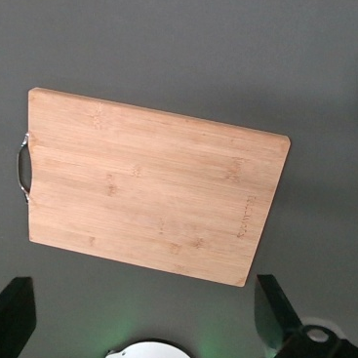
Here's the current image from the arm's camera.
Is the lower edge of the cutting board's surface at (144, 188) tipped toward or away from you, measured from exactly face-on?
away from me
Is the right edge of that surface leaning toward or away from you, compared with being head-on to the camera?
toward me
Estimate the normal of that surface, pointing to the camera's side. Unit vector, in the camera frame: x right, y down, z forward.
[-0.11, 0.46, -0.88]
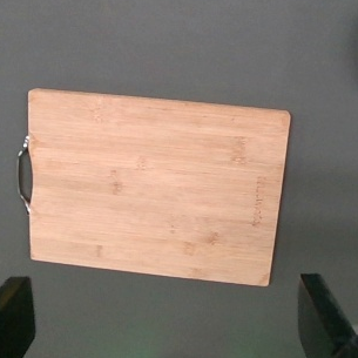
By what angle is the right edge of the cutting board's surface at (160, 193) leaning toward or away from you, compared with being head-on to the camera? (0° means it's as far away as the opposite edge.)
10° toward me
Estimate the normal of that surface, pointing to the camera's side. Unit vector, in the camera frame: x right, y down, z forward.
[-0.12, 0.32, -0.94]
